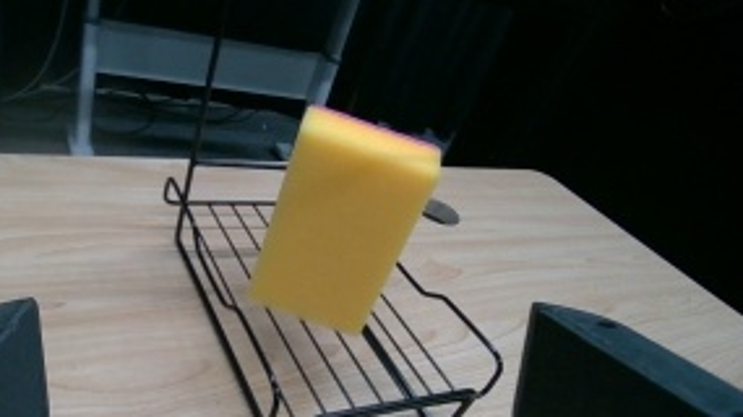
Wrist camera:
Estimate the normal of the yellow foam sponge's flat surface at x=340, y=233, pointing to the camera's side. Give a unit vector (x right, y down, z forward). [0.01, 0.44, -0.90]
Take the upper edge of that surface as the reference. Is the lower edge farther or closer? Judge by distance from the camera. farther
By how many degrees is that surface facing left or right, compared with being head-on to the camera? left by 3°
